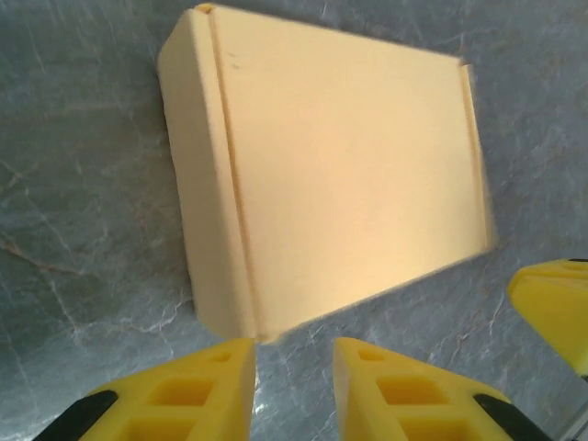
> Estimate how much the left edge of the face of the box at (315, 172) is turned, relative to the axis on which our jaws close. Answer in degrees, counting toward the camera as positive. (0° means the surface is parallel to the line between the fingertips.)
36
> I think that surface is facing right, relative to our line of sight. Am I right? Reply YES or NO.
YES
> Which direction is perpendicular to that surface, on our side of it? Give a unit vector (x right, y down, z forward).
x=0.58, y=-0.04, z=-0.81
